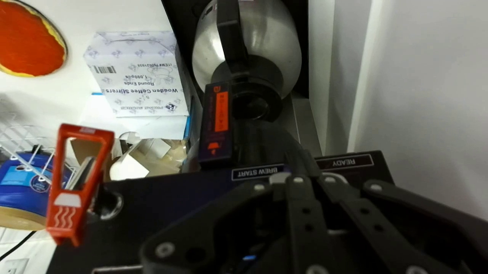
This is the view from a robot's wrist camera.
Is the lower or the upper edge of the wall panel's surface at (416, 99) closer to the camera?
upper
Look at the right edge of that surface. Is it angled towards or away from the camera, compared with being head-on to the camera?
towards
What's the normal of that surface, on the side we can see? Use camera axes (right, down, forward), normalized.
x=-0.97, y=0.25, z=0.07
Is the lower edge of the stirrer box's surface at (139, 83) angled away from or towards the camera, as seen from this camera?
away
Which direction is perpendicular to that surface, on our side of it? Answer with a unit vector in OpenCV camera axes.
x=0.02, y=0.79, z=-0.61
